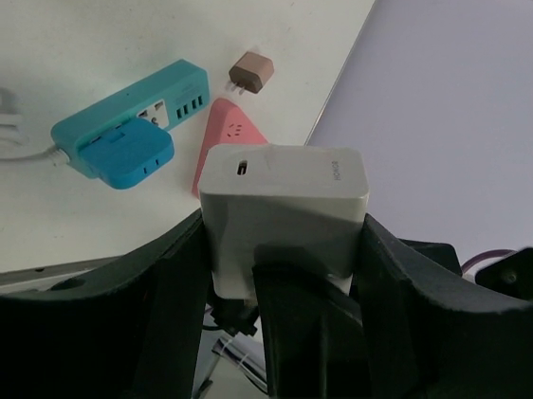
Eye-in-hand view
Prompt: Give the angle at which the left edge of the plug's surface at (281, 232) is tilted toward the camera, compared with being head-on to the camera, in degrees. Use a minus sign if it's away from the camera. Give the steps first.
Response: Normal (right, down, forward): [-0.07, 0.64, -0.77]
Result: -3

